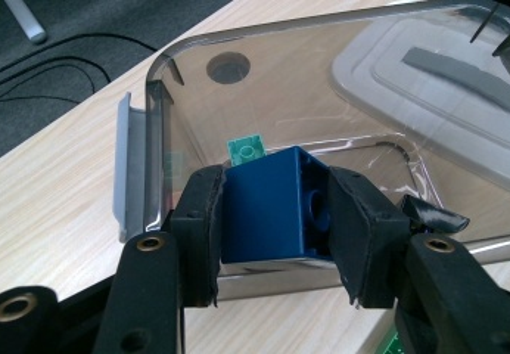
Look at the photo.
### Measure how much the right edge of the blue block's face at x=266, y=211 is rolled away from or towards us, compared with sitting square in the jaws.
34 degrees towards.

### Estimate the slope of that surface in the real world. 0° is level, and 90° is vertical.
31 degrees.

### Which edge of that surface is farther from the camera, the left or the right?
Left.

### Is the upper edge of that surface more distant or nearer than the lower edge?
More distant.

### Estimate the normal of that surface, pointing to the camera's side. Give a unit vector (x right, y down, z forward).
x=-0.54, y=-0.27, z=-0.80

